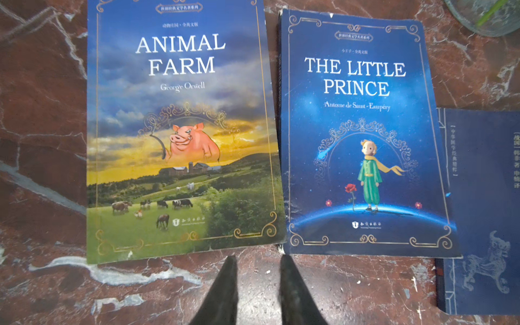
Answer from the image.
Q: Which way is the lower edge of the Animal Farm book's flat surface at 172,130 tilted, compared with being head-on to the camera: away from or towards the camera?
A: towards the camera
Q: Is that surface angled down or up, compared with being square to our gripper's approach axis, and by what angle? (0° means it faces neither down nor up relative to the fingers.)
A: up by 34°
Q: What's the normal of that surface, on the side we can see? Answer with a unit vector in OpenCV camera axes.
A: x=0.06, y=-0.12, z=-0.99
